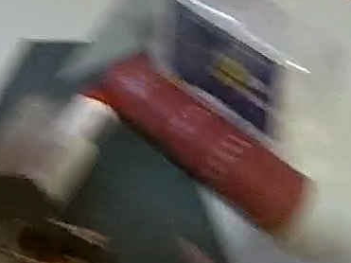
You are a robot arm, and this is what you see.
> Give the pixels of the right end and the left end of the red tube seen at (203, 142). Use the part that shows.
(298, 215) and (107, 68)
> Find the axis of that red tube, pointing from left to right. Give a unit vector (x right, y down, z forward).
[0.63, 0.50, -0.60]
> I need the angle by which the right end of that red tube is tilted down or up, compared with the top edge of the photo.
down by 38 degrees
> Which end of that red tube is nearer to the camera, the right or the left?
the right end
